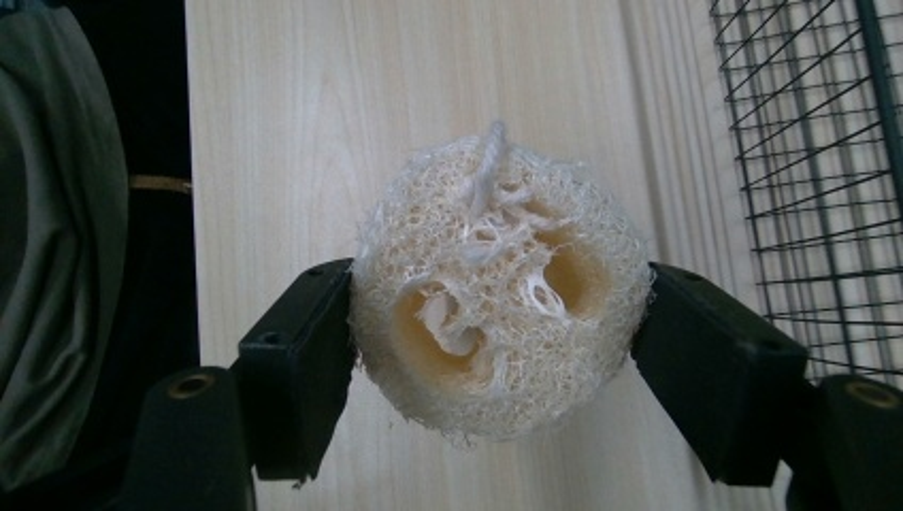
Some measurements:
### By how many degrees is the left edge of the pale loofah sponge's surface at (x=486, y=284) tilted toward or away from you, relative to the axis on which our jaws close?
4 degrees away

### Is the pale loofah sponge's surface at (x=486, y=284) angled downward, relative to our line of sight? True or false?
true

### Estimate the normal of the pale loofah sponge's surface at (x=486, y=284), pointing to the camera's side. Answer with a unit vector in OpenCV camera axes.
[-0.06, 0.17, -0.98]

